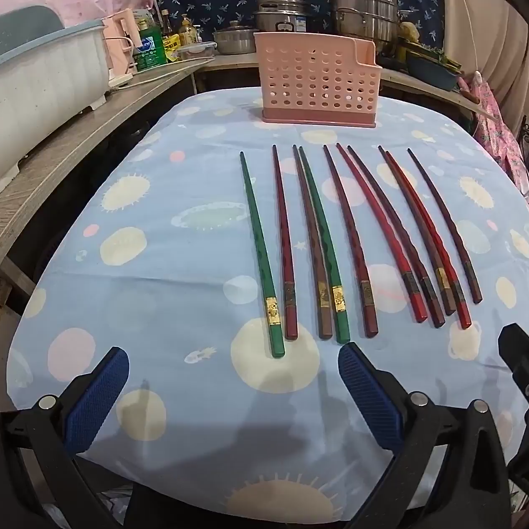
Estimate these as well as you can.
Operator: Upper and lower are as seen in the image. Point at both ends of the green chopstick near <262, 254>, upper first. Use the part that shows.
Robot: <241, 152> and <279, 357>
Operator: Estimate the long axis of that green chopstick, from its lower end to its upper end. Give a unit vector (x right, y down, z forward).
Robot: [-0.14, -0.78, 0.61]
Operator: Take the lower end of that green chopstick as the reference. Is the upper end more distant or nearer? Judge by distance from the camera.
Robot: more distant
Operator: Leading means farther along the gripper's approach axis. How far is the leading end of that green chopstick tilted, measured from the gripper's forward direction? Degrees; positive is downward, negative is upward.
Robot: -38
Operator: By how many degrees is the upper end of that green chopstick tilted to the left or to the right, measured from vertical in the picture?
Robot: left by 11°
